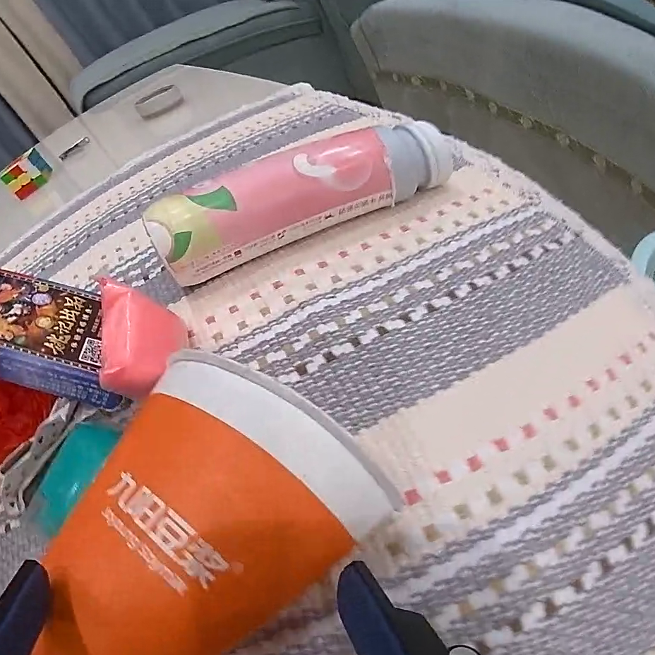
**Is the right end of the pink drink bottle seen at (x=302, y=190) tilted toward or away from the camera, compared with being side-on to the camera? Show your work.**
Ends: right (x=449, y=142); left (x=160, y=257)
Axis, left to right (right, down, forward): x=0.90, y=-0.42, z=0.16
Result: away from the camera

